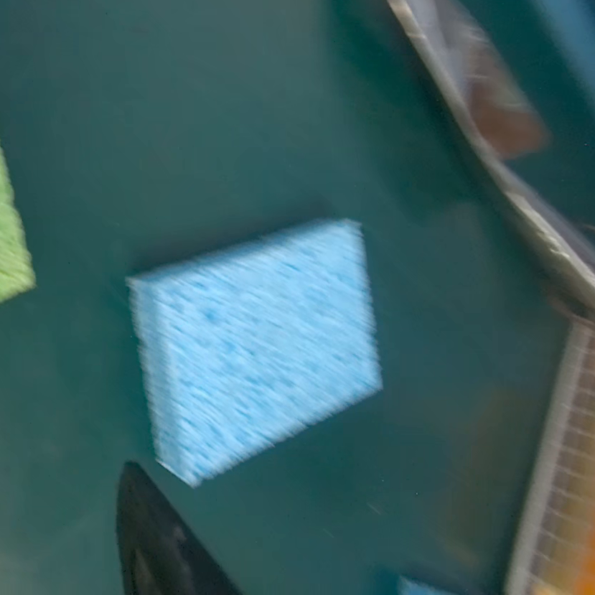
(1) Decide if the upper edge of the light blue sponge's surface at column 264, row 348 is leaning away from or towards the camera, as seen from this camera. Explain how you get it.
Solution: Normal (right, down, forward): x=0.81, y=0.13, z=-0.57
Result: Towards
